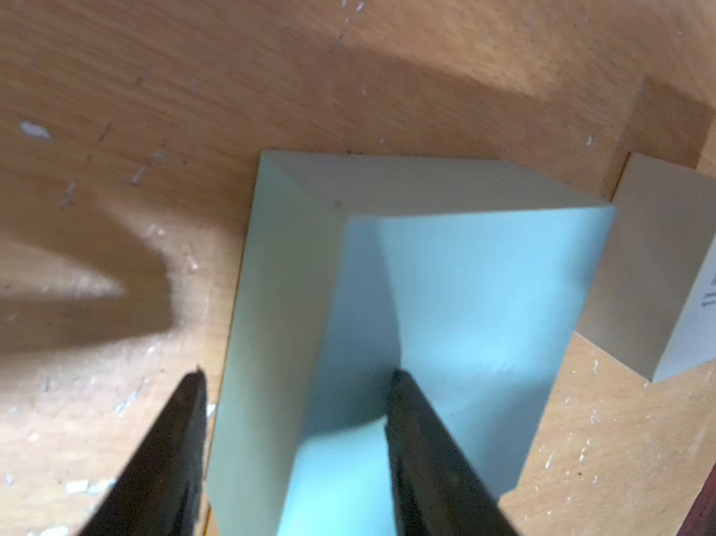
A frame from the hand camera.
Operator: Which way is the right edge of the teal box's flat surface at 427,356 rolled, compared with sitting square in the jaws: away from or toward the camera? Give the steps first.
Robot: Normal (right, down, forward): [0.58, 0.48, -0.66]
Line between the fingertips: [0.99, -0.03, 0.17]
Result: away
